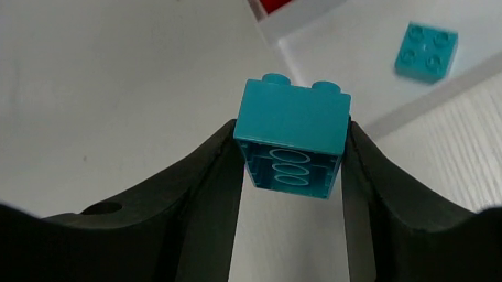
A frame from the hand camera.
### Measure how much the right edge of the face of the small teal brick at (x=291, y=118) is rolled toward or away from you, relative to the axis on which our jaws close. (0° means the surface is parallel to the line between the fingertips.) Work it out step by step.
Normal (right, down, forward): (-0.08, -0.26, -0.96)
Line between the fingertips: (0.99, 0.02, -0.14)
Result: away by 3 degrees

